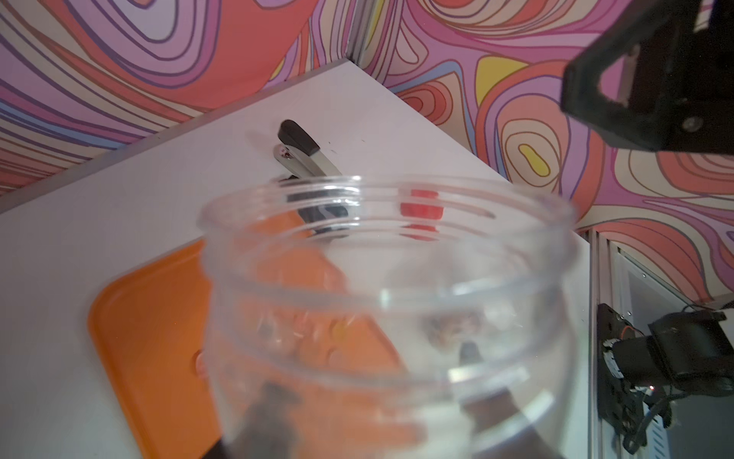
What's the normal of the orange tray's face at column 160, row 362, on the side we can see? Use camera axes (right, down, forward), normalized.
[0.32, -0.51, -0.80]
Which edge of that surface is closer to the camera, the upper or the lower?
lower
